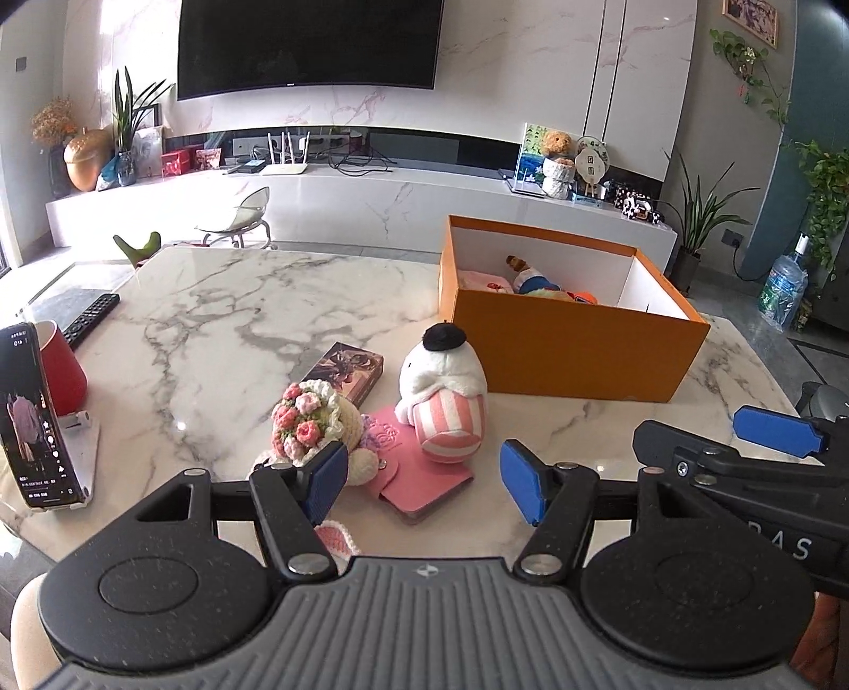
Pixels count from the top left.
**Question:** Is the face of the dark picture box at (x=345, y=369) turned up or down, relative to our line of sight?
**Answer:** up

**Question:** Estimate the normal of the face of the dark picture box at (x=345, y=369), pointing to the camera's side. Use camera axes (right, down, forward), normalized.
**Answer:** [0.10, -0.79, -0.60]

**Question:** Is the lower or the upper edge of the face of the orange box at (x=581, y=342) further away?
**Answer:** lower

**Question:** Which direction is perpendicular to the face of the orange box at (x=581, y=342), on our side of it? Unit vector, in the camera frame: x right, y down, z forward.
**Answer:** [-0.01, 0.59, -0.81]

